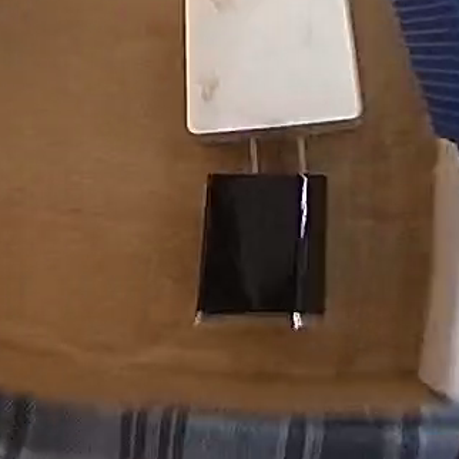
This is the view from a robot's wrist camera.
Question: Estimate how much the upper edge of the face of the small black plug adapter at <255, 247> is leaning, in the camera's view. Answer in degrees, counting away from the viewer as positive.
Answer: 3

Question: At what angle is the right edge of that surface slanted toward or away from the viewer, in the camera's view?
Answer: toward by 6 degrees

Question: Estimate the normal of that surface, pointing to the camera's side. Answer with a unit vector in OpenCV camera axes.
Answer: [-0.14, -0.07, -0.99]

